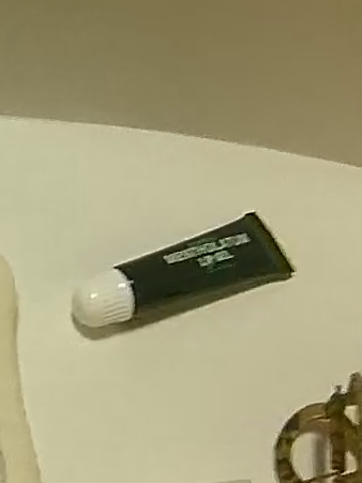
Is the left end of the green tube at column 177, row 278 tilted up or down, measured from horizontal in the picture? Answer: Down
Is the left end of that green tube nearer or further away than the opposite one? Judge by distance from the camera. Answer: Nearer
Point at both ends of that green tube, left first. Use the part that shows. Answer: column 71, row 318 and column 282, row 238
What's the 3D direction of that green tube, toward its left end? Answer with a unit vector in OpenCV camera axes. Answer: x=-0.76, y=0.27, z=-0.59
